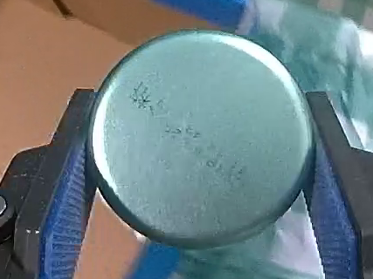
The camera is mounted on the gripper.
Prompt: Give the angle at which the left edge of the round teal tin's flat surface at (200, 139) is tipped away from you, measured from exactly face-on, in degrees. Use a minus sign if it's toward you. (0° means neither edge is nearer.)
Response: 0

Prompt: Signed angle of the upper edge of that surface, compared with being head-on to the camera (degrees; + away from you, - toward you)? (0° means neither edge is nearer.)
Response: 10

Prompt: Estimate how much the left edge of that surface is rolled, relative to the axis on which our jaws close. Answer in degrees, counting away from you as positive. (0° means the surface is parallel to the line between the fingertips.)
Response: 0

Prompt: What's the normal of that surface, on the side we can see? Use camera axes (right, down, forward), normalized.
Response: [-0.02, -0.17, -0.99]

